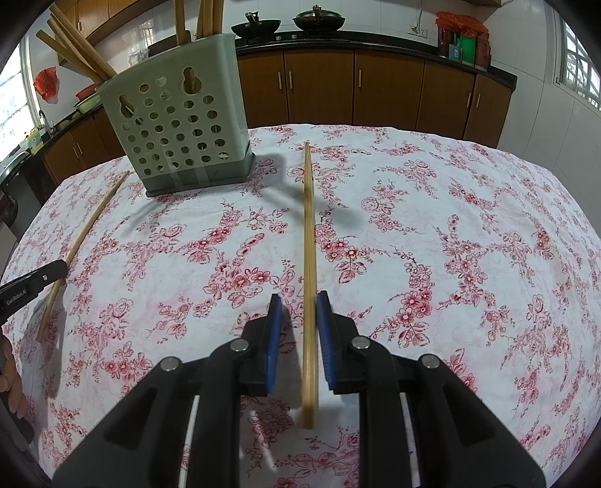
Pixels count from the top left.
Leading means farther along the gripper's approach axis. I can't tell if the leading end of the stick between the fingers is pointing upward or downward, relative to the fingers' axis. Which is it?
upward
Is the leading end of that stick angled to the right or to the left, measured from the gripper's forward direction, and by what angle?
1° to the right
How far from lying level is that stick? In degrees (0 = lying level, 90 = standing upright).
1°
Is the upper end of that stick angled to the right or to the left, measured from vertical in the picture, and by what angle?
0°
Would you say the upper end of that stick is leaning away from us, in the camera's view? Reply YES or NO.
YES
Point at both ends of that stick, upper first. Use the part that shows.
(307,141) and (309,428)
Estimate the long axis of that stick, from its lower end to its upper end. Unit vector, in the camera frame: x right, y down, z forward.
[0.02, -0.76, 0.65]
